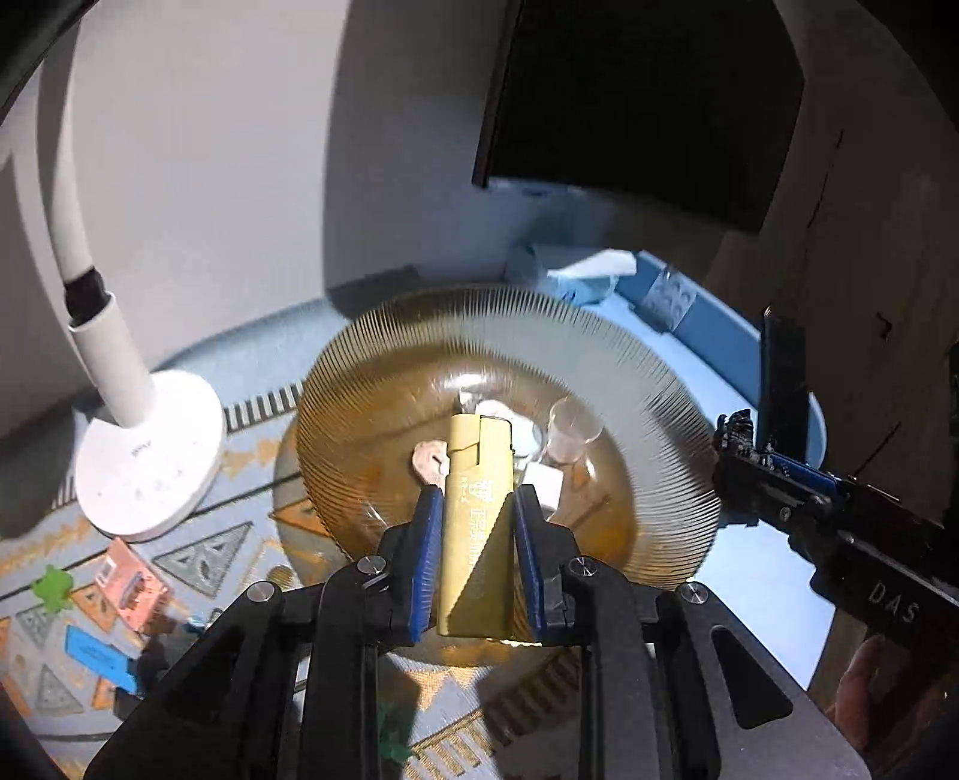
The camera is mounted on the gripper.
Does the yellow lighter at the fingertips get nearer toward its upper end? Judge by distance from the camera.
No
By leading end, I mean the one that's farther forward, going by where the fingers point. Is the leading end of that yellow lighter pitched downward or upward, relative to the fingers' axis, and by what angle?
41 degrees up
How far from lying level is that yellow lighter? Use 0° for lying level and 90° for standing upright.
11 degrees
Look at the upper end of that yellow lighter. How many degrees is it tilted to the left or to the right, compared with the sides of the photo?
2 degrees right
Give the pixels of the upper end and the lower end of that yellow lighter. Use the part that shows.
x=481, y=414 and x=474, y=638
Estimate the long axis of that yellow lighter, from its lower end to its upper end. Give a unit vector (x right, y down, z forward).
x=0.02, y=-0.82, z=0.58
